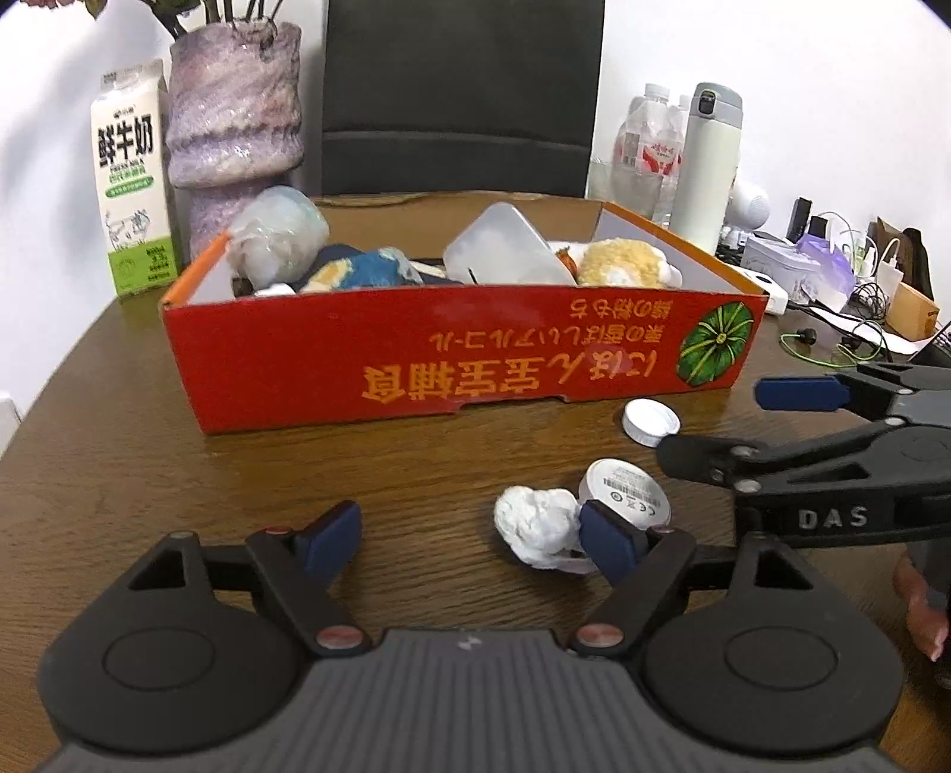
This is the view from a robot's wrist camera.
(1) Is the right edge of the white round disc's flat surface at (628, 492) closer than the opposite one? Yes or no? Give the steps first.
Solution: Normal (right, down, forward): (0.22, -0.81, -0.55)
Result: No.
